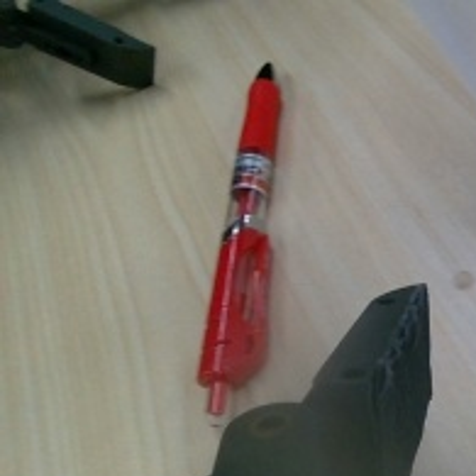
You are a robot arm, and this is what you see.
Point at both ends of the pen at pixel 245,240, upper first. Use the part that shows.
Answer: 266,63 and 227,413
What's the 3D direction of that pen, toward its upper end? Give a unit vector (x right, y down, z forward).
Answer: [0.10, -0.77, 0.63]
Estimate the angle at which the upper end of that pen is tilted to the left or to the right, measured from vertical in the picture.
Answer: To the right by 6°.
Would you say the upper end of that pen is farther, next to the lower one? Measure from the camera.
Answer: Yes.
